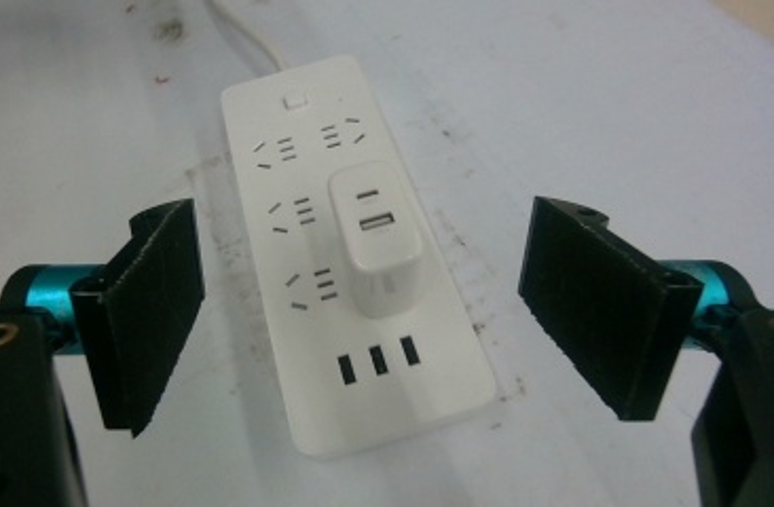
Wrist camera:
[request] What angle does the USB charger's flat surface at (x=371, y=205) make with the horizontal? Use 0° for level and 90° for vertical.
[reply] 3 deg.
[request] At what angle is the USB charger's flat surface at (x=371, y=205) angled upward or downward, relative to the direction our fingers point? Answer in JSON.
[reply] {"direction": "up", "degrees": 44}
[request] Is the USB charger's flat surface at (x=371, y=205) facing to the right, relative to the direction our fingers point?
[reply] No.
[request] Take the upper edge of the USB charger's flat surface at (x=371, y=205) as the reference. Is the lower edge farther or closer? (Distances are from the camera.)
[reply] Closer.
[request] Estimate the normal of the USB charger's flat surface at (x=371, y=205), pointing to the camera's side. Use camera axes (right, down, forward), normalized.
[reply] (-0.05, -0.44, -0.90)
